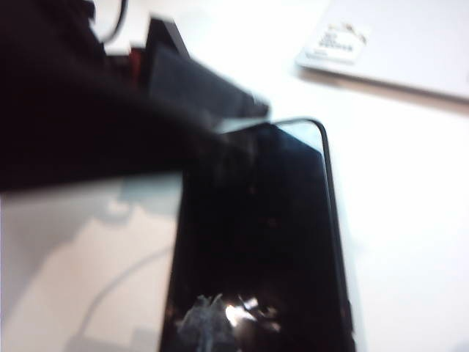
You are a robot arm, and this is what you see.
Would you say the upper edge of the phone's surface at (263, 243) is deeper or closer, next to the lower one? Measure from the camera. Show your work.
Normal (right, down, forward): (-0.31, -0.47, -0.83)
Result: deeper
